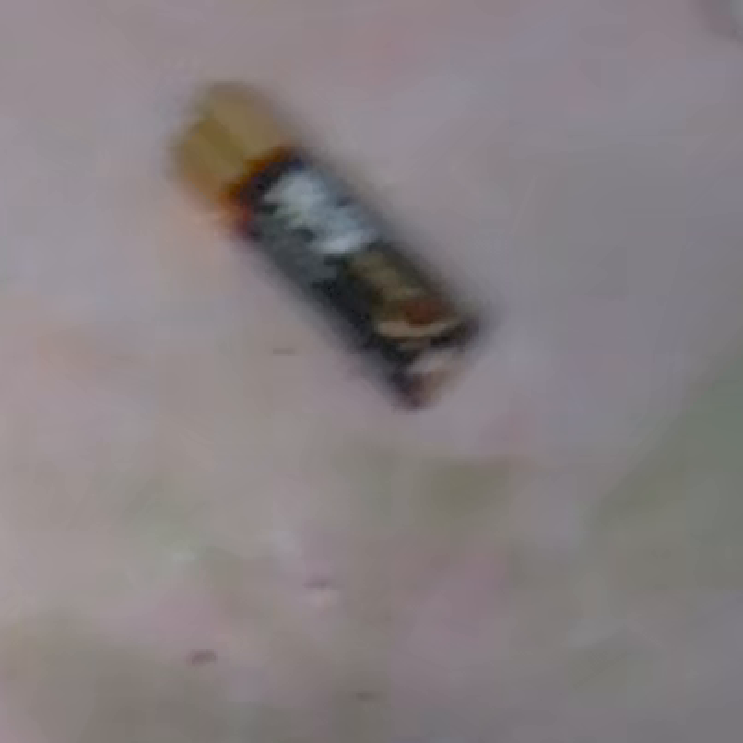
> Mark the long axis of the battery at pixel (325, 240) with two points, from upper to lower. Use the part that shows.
(192, 105) and (456, 372)
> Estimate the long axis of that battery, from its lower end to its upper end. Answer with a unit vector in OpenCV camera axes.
(-0.69, -0.65, 0.32)
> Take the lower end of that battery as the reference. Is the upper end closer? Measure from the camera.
No.
